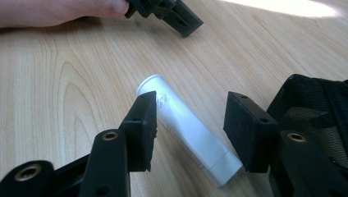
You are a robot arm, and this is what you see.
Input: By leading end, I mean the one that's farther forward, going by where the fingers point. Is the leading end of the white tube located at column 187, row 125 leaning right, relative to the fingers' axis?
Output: No.
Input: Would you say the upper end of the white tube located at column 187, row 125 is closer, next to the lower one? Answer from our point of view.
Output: No.
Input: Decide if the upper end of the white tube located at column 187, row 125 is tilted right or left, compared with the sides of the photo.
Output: Left.
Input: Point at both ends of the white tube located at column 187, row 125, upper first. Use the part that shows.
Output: column 148, row 77 and column 230, row 178
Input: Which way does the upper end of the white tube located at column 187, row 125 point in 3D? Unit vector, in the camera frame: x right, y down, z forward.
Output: (-0.60, -0.71, 0.36)
